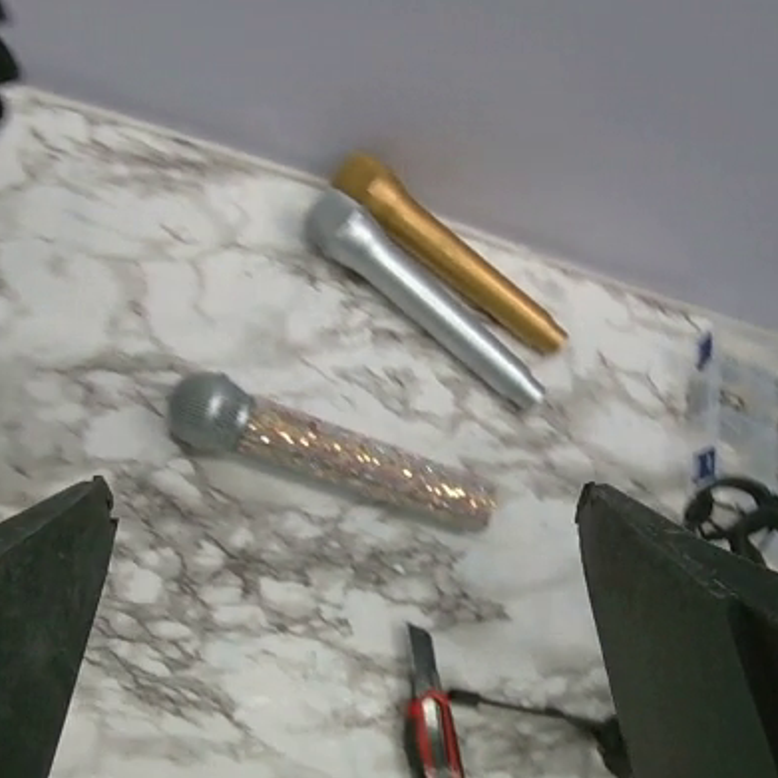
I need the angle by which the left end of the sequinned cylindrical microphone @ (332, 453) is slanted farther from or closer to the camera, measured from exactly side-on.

18° closer to the camera

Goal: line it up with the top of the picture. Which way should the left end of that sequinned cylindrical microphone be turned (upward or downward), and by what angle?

turn it 20° downward

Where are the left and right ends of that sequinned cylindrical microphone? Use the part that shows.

(170, 395) and (492, 511)

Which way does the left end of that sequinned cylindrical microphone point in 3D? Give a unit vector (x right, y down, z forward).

[-0.87, -0.35, -0.34]

